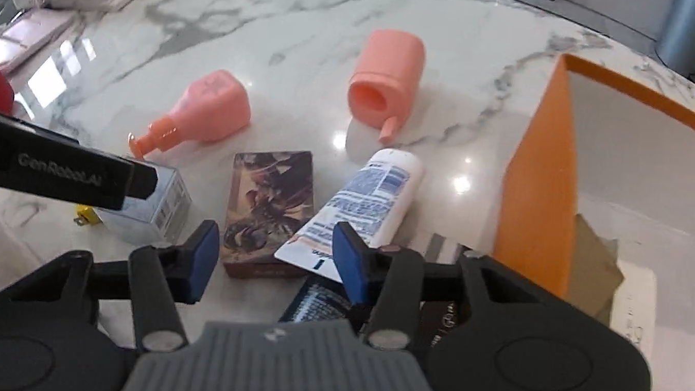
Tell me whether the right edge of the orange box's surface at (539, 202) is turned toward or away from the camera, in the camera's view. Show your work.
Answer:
Normal (right, down, forward): [-0.92, -0.34, 0.17]
Result: Toward
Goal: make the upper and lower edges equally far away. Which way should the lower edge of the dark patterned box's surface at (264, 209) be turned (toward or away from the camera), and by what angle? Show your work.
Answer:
Normal (right, down, forward): [0.05, -0.55, -0.84]
Result: Turn it away from the camera by 31°
